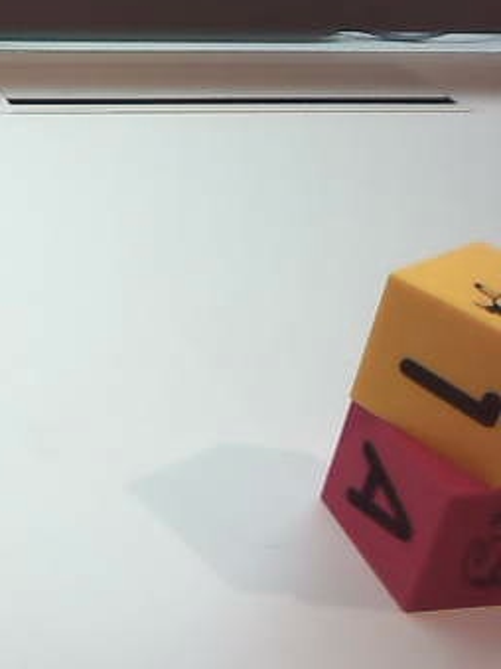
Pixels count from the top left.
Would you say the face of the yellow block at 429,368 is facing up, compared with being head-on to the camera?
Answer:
Nope
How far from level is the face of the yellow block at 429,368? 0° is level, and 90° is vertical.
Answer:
89 degrees
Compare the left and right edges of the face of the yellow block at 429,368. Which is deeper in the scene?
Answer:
Left
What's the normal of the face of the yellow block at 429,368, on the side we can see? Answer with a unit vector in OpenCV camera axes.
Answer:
(-0.67, 0.28, -0.69)
